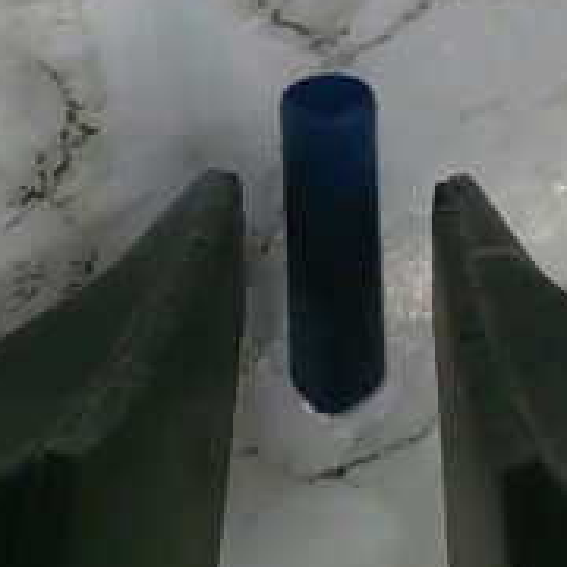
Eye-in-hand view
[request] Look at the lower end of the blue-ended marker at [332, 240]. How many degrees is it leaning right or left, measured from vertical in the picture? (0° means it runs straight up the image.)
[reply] 3° right
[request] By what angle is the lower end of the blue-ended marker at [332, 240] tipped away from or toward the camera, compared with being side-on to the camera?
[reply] 28° away
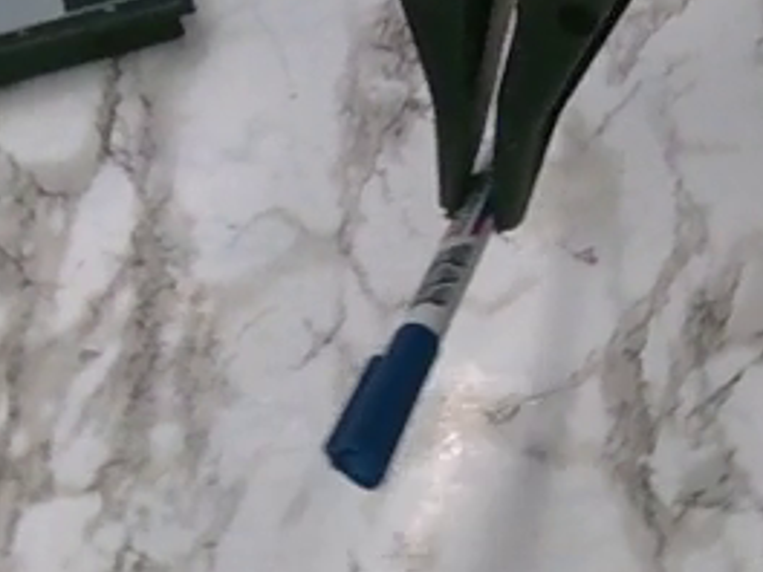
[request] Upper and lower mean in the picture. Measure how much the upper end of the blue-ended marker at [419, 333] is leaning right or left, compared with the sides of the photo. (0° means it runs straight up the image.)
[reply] 27° right
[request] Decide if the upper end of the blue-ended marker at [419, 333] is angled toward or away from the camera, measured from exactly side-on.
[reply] Away
